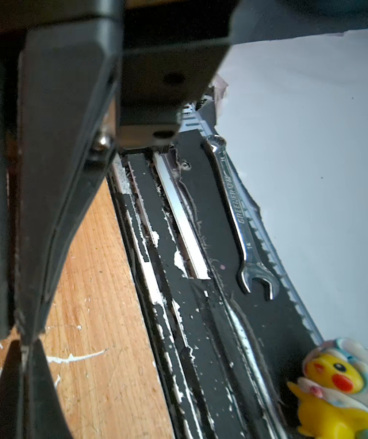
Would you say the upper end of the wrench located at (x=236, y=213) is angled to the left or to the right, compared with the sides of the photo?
to the left
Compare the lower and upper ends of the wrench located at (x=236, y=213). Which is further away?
the upper end
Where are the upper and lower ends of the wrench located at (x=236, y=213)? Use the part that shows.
(x=212, y=134) and (x=263, y=300)
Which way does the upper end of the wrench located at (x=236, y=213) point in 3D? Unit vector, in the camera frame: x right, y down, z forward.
[-0.15, -0.88, 0.45]
